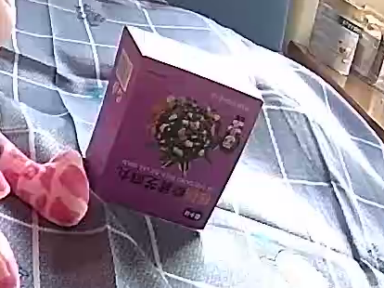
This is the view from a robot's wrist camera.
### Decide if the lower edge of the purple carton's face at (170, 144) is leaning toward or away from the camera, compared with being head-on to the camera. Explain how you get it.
Normal (right, down, forward): x=0.24, y=0.50, z=-0.83
Result: Away

